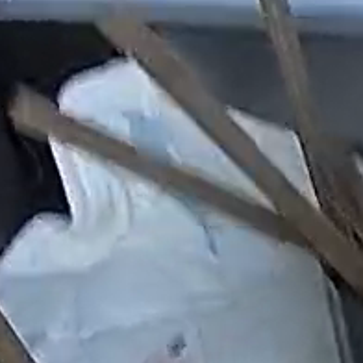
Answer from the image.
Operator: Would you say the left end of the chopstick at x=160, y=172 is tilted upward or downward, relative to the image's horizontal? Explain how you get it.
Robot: Ends: left x=9, y=104; right x=312, y=241
Result: upward
